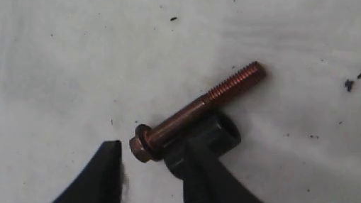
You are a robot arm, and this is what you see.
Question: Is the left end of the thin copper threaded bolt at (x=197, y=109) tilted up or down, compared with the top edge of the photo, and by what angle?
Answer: 33 degrees down

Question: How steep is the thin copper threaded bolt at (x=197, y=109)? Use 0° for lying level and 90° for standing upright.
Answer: 4 degrees

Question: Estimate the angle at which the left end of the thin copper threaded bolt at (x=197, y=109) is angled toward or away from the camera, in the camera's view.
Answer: 19 degrees away

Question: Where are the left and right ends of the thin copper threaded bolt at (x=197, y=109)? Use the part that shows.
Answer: (x=132, y=152) and (x=262, y=66)

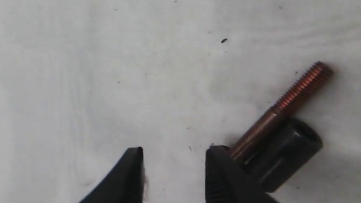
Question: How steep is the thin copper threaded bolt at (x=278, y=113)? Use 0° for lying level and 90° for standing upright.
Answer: 6 degrees

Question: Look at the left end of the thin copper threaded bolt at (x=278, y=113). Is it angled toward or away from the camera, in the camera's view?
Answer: away

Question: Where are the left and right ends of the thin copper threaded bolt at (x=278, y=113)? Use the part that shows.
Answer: (x=231, y=157) and (x=328, y=66)

